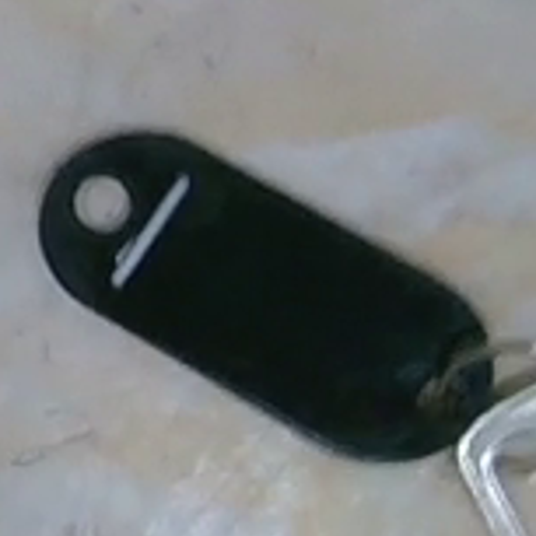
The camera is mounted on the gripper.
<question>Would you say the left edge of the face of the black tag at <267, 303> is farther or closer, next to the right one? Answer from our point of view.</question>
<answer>closer</answer>
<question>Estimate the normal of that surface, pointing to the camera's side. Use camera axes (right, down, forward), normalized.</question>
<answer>(0.19, 0.02, -0.98)</answer>
